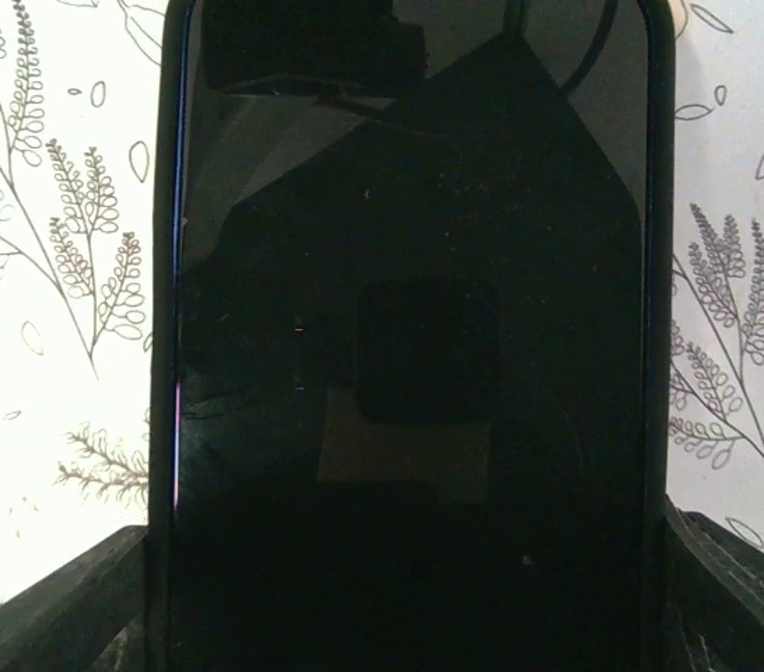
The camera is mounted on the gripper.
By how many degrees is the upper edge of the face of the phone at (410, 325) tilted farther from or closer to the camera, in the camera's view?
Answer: 1° farther
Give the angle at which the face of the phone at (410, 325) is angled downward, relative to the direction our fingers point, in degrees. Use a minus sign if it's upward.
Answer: -25
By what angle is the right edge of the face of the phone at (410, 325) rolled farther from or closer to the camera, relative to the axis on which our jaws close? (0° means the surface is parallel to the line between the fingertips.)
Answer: 3° farther
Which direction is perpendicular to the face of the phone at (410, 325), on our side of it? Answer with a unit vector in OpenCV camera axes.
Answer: (-0.02, -0.01, -1.00)
